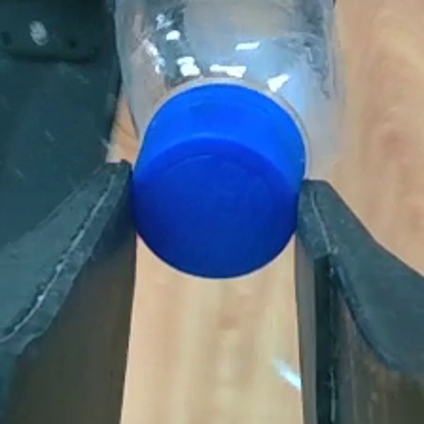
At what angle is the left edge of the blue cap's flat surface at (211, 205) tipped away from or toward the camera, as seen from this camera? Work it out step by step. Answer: Normal (right, down, forward): [-0.12, 0.45, -0.88]
Result: Away from the camera by 8°
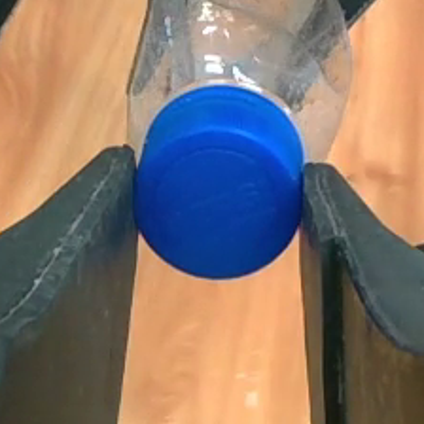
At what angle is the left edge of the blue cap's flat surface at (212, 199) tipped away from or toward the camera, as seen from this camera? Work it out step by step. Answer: Normal (right, down, forward): [-0.11, 0.36, -0.93]
Result: Away from the camera by 6°
